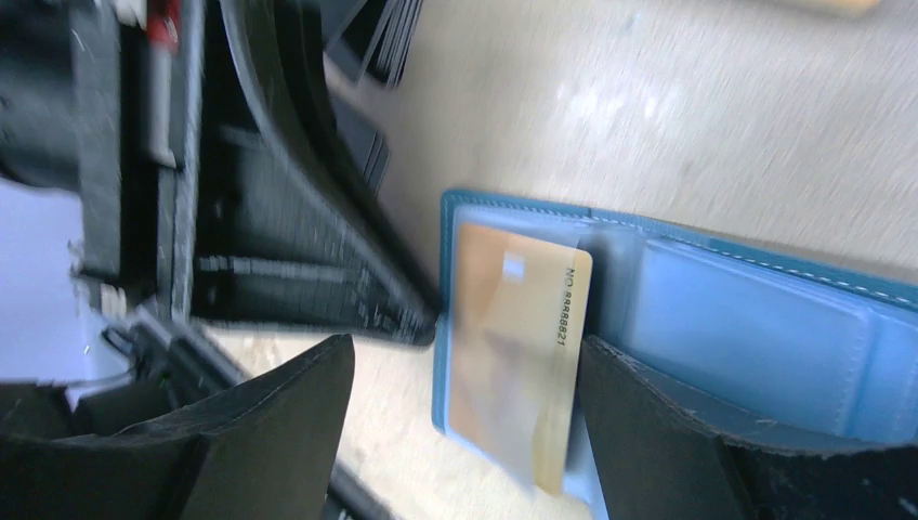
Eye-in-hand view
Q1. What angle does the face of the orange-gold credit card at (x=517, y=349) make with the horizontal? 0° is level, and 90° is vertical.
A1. 0°.

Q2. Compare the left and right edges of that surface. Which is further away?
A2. Left.

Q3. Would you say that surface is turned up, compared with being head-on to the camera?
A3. No.

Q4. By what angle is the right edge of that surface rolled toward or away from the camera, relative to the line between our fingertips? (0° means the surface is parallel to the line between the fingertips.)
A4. Toward by 39°.

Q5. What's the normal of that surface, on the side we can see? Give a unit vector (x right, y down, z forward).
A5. (-0.64, 0.16, -0.75)

